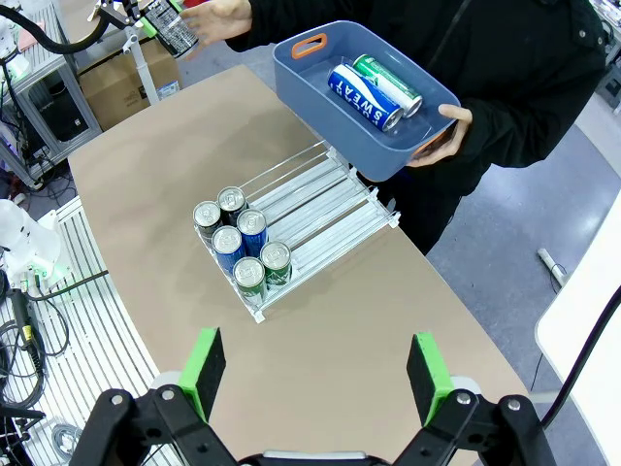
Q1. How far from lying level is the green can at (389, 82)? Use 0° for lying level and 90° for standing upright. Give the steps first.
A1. Ends: right (418, 108); left (358, 57)
Axis, left to right (right, down, forward): [0.64, 0.73, -0.22]
Up: [0.07, -0.42, -0.90]
Result: 4 degrees

